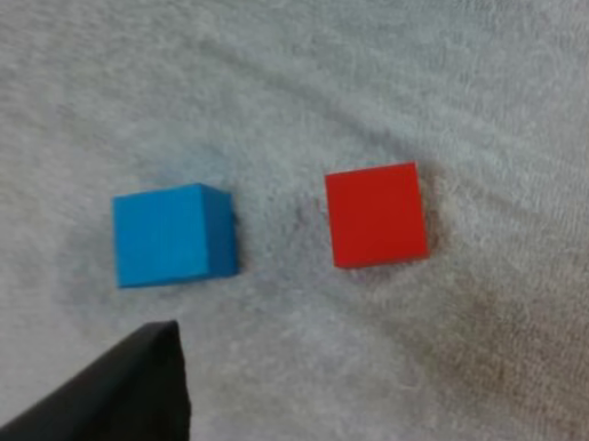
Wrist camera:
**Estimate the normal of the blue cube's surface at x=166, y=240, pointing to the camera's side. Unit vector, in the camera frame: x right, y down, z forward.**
(-0.21, -0.09, -0.97)

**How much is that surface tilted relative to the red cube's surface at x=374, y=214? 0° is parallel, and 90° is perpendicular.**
3°

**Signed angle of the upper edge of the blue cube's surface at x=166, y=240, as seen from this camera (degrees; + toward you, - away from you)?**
-4

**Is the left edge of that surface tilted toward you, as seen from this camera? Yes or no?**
No

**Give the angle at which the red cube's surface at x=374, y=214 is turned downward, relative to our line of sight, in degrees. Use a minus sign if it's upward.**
-6

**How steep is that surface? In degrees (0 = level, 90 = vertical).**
3°

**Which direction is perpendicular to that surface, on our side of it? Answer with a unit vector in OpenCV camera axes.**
(-0.15, -0.09, -0.98)

